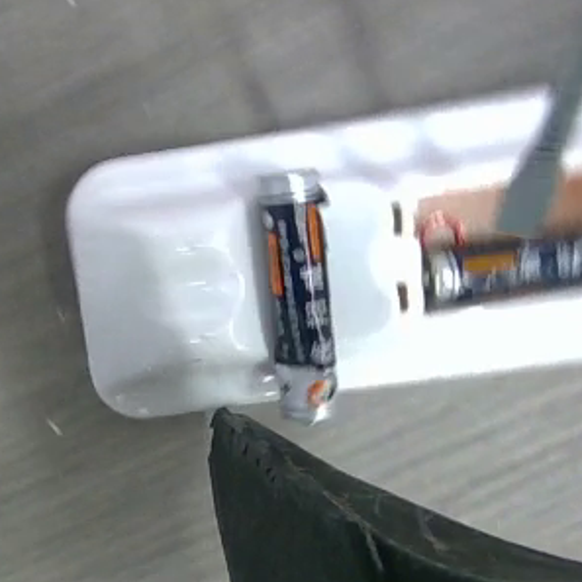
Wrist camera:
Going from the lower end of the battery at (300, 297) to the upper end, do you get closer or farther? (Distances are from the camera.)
closer

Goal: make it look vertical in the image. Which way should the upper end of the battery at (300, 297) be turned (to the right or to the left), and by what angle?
turn it 5° right

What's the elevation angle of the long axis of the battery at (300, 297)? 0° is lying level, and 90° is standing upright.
0°

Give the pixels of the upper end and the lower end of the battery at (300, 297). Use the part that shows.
(288, 171) and (311, 422)

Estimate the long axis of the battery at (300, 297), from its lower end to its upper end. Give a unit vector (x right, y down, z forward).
(-0.10, -0.98, -0.17)

